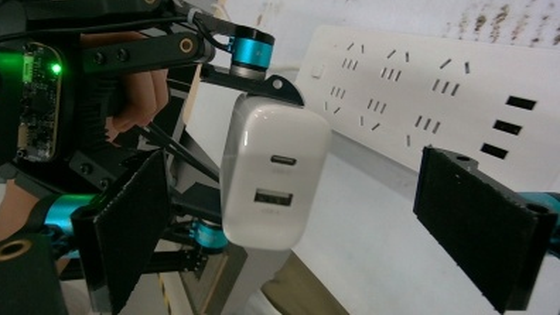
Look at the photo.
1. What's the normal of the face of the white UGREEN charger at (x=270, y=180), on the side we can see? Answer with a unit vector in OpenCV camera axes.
[0.09, 0.31, -0.95]
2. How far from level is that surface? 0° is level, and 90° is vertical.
61°
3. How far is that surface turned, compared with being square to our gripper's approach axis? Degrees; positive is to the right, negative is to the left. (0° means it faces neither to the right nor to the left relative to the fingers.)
2
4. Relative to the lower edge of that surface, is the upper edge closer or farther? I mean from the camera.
closer
